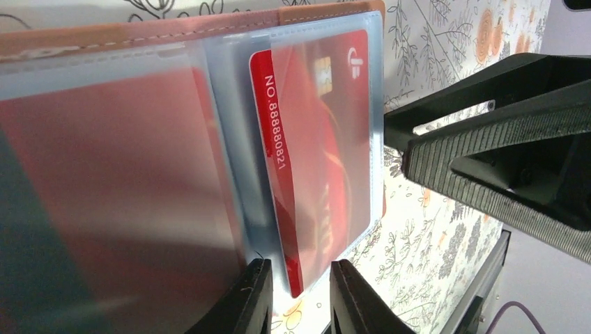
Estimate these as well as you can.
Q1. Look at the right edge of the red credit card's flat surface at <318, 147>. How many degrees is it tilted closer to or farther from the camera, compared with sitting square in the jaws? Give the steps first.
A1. Normal (right, down, forward): [0.73, 0.22, -0.65]
Line between the fingertips: [1.00, -0.01, -0.03]
Result: 48° farther

